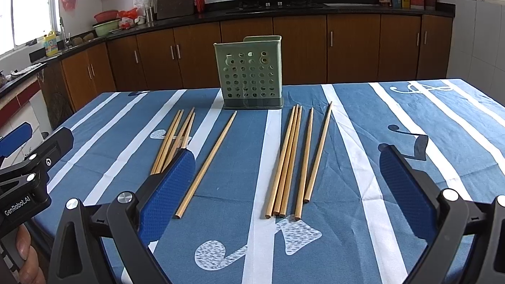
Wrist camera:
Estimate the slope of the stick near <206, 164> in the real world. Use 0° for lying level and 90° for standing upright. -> 0°
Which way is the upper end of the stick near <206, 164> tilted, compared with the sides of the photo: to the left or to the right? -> right
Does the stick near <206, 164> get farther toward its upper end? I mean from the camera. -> yep
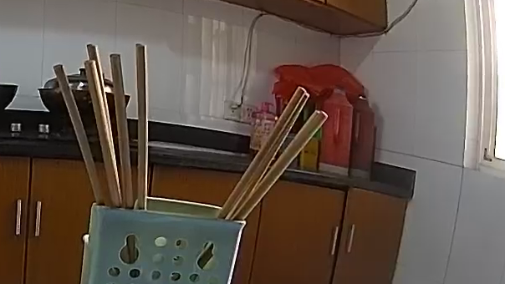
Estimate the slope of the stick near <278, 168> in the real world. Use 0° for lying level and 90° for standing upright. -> 58°
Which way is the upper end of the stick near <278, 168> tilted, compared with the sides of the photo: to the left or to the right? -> right
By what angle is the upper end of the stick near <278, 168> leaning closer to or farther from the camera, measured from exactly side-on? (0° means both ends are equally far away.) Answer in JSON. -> {"direction": "closer", "degrees": 7}
